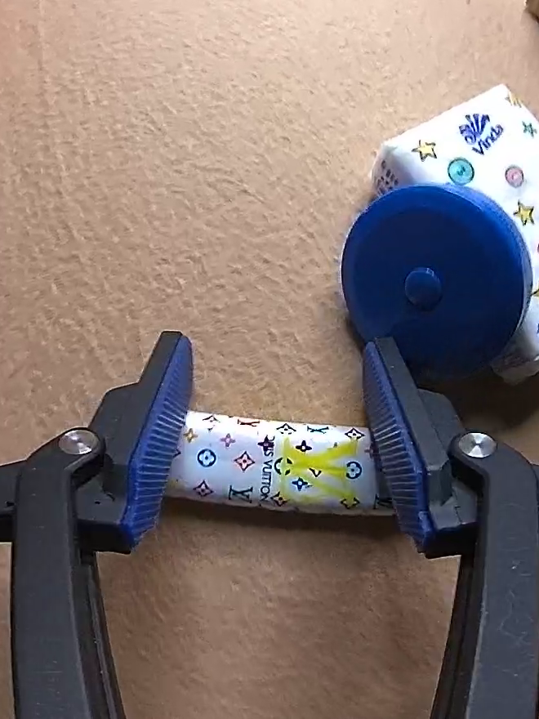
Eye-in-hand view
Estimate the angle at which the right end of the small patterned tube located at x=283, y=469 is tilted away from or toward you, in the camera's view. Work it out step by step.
Ends: right x=395, y=478; left x=173, y=450
Axis, left to right (right, down, forward): x=0.99, y=0.13, z=-0.08
Result: Toward me by 1 degree

